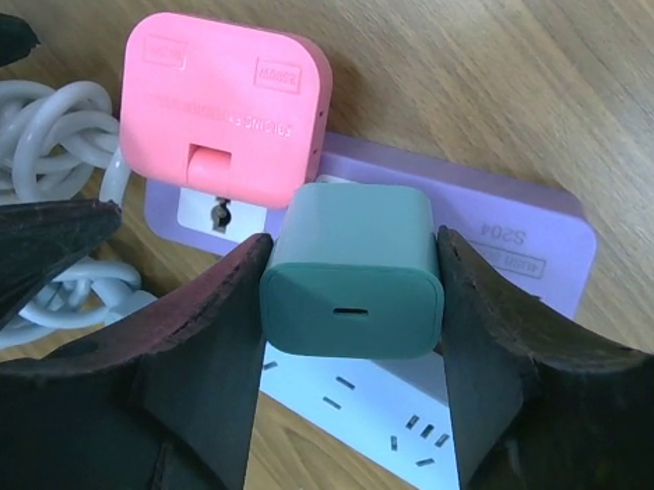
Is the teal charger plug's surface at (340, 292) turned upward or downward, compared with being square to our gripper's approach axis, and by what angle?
30 deg upward
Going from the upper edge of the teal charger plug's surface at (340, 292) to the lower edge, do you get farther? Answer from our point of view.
yes
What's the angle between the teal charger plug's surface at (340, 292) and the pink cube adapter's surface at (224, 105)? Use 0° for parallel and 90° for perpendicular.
12 deg
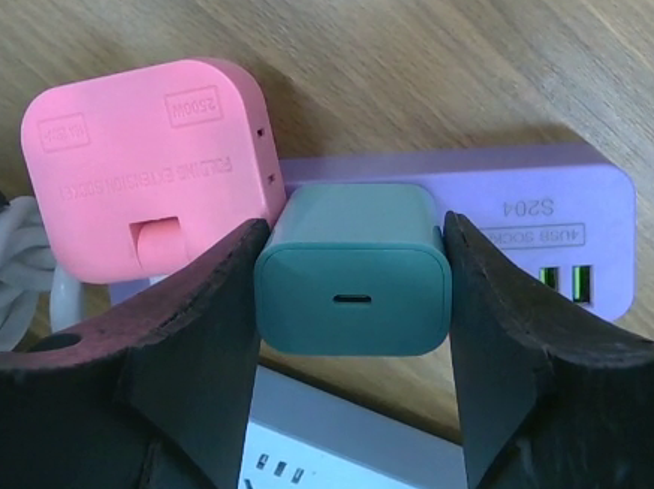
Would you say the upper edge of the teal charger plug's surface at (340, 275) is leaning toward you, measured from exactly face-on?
yes
